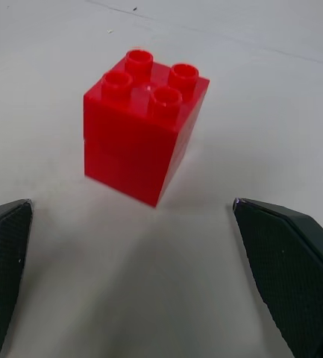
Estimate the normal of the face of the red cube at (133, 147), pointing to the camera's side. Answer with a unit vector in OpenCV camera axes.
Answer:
[-0.37, 0.64, -0.67]
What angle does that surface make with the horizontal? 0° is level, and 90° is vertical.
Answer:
88°
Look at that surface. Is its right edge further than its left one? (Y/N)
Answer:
N
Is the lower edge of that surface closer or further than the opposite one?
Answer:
further
